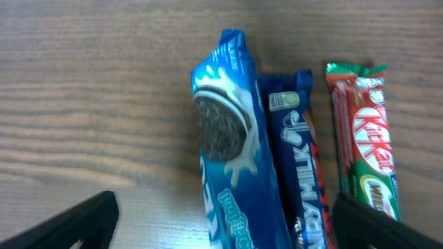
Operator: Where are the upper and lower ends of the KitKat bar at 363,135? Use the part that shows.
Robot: 353,57 and 374,219
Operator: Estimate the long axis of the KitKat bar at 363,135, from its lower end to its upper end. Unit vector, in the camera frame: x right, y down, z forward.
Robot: (0.04, -0.97, 0.26)
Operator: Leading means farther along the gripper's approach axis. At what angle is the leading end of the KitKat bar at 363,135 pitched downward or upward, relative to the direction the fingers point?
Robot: Up by 49°.
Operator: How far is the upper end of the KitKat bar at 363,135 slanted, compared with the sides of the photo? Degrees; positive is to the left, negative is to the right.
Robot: 7
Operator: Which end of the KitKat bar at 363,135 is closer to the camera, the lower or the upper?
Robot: Lower.
